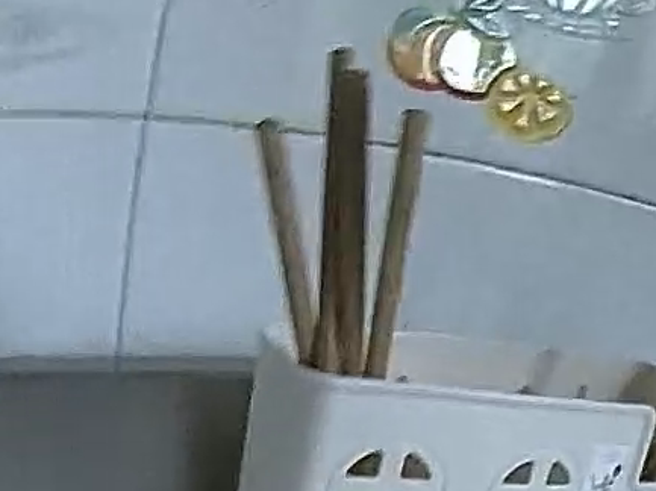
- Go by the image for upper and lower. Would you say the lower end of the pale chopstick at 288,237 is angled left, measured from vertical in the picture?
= no
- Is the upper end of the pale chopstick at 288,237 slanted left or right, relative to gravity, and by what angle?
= left by 17°
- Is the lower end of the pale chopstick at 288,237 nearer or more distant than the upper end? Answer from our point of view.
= more distant
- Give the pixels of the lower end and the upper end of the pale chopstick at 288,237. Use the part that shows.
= 309,357 and 267,118
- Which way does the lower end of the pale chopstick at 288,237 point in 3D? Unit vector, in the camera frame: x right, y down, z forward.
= [0.12, 0.85, 0.51]
